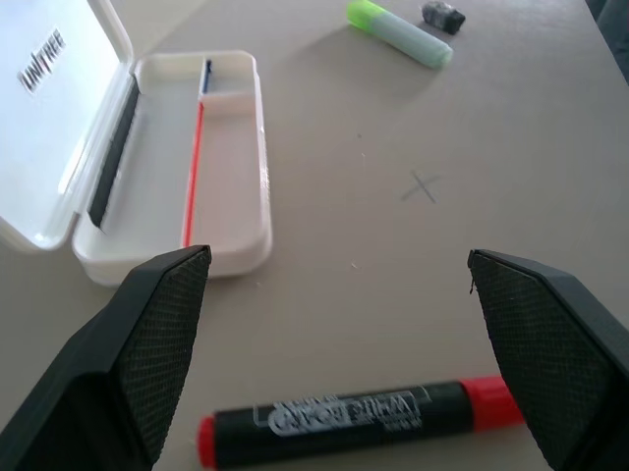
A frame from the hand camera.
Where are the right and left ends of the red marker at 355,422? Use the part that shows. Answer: 516,399 and 198,442
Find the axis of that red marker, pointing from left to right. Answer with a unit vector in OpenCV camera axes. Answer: x=0.99, y=-0.10, z=0.08
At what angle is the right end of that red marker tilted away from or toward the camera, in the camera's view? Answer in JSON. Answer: {"direction": "away", "degrees": 8}
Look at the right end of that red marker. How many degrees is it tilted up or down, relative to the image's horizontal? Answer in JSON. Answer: {"direction": "up", "degrees": 8}
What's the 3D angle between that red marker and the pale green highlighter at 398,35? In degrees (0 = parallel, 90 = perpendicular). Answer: 53 degrees.
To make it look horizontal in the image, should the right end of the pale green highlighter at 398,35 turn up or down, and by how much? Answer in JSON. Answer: {"turn": "up", "degrees": 26}
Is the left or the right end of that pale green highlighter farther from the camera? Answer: Left.
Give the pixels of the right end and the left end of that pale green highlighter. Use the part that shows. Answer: 450,60 and 346,9
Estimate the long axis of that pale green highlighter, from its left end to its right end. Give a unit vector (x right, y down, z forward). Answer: x=0.70, y=0.59, z=-0.40
